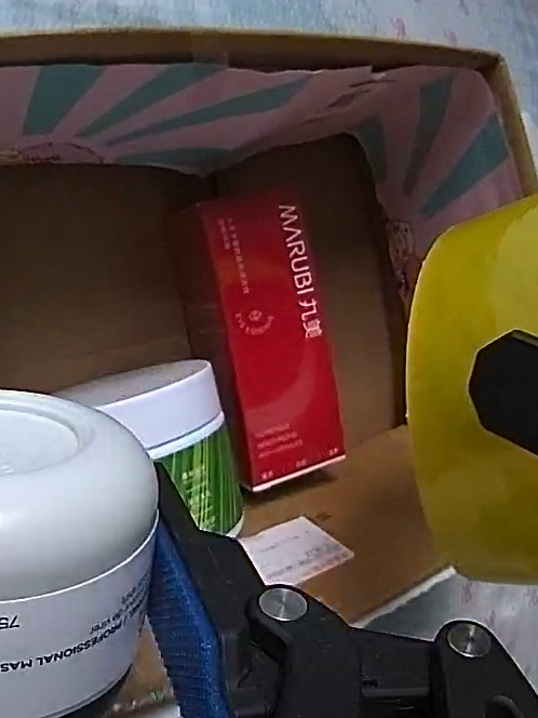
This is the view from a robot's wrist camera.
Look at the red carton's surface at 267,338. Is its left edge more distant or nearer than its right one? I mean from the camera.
Nearer

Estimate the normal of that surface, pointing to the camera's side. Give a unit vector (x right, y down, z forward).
x=0.46, y=0.04, z=-0.89

